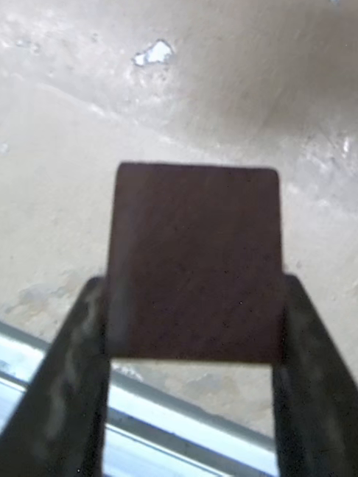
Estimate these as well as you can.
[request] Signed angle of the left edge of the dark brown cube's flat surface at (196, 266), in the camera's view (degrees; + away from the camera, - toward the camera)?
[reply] 0
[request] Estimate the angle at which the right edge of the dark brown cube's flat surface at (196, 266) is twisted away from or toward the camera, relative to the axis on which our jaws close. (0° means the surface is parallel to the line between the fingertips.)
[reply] toward by 1 degree
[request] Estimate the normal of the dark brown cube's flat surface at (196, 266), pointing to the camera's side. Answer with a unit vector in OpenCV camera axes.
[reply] x=-0.04, y=-0.03, z=-1.00
